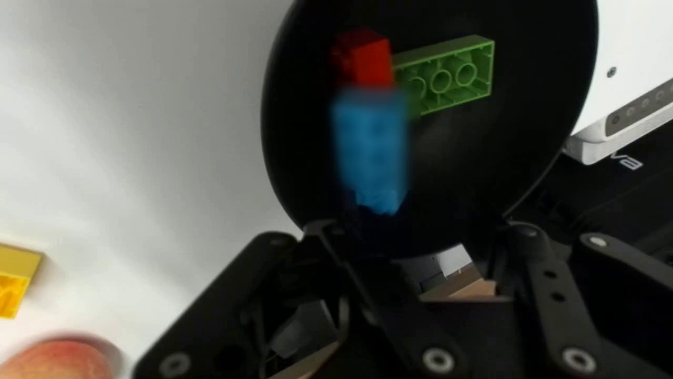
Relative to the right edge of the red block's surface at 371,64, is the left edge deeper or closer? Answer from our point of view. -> Closer.
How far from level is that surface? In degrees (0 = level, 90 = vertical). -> 5°.
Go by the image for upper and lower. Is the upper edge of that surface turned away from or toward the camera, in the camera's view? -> Toward.
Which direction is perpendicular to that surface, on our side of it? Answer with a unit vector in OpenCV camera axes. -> (0.35, 0.41, -0.84)
